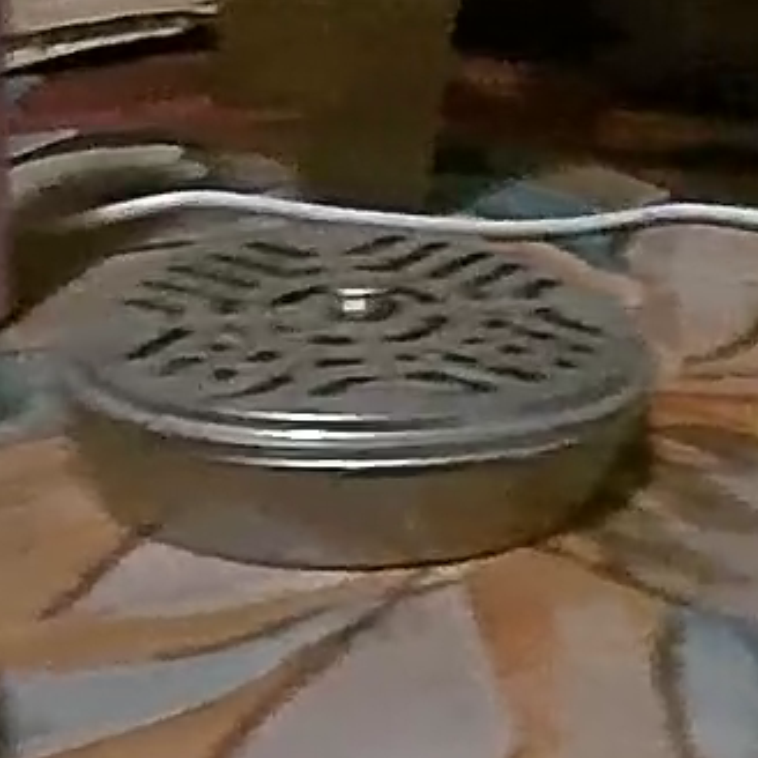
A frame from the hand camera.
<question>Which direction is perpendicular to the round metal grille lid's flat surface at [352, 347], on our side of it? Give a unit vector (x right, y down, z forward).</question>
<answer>x=0.07, y=-0.89, z=-0.44</answer>
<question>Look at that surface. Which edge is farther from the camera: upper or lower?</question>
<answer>the upper edge</answer>
